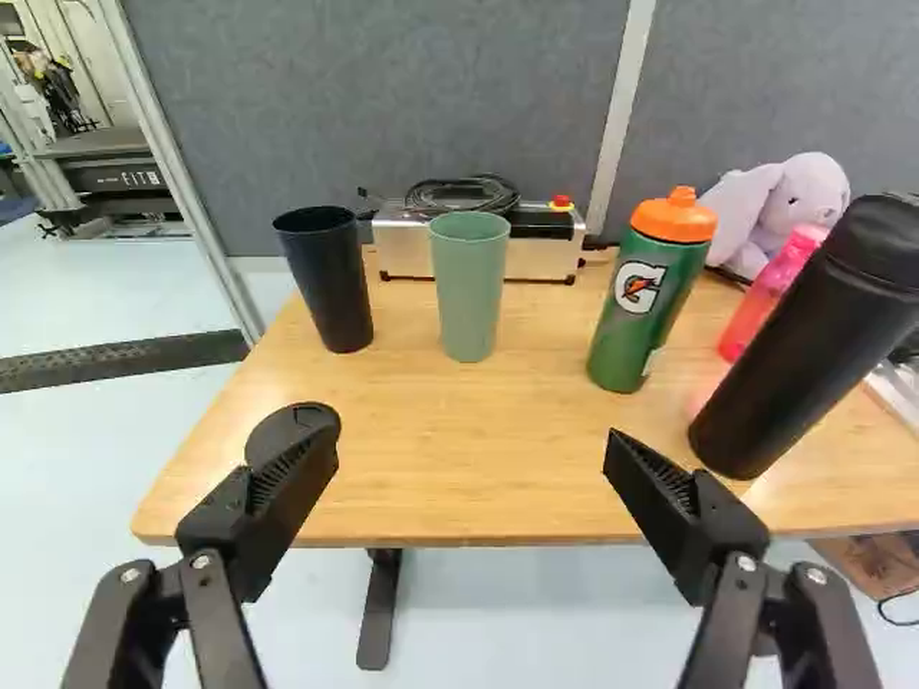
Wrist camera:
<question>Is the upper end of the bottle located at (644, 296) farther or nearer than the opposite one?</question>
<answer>Nearer</answer>
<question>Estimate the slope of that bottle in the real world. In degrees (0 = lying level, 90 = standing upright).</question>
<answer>88°</answer>
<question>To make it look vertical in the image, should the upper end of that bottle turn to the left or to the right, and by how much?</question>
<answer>Turn it 21° to the left</answer>
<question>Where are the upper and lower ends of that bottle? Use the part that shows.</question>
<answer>(686, 186) and (608, 389)</answer>
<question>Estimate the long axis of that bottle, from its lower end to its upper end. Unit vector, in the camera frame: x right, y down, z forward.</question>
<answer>(0.00, -0.80, -0.61)</answer>
